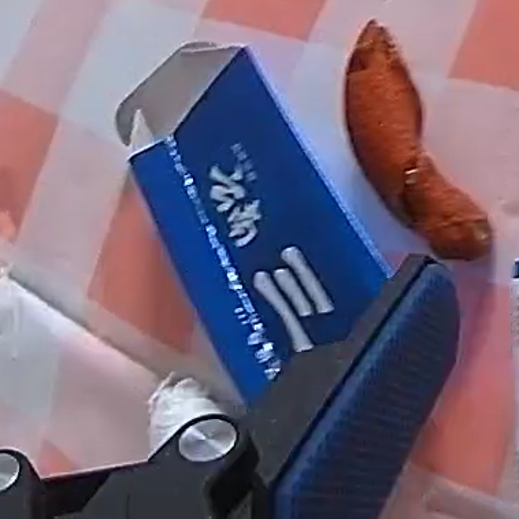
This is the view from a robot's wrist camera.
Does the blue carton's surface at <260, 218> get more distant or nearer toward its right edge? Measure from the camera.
nearer
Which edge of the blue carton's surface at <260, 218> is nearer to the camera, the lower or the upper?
the lower edge
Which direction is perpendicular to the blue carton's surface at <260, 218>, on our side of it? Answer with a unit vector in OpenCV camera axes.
[-0.66, -0.19, -0.73]
